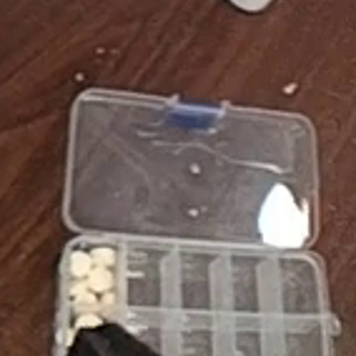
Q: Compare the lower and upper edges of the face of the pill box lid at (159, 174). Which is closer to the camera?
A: The lower edge.
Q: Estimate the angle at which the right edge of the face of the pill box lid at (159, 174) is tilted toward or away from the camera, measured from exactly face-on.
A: 17° away from the camera.
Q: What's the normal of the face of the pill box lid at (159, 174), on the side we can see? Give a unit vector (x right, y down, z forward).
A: [0.27, -0.45, -0.85]
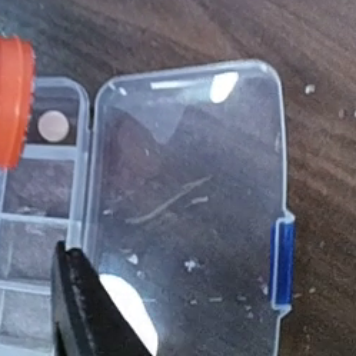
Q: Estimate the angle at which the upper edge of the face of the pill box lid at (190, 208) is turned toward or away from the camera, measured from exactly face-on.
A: 5° away from the camera.
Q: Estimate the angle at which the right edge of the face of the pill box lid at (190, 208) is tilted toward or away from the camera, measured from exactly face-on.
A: 3° away from the camera.
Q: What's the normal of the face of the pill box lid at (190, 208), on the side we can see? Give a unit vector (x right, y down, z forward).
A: [0.02, -0.15, -0.99]
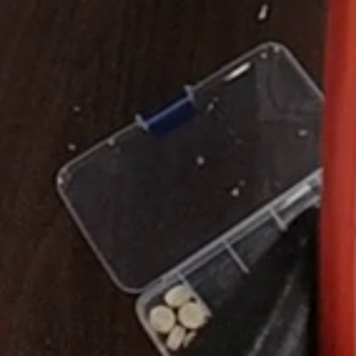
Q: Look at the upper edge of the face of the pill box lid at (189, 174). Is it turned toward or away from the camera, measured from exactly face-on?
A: Away from the camera.
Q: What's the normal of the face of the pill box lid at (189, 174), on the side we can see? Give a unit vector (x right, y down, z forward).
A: [-0.29, -0.43, -0.86]
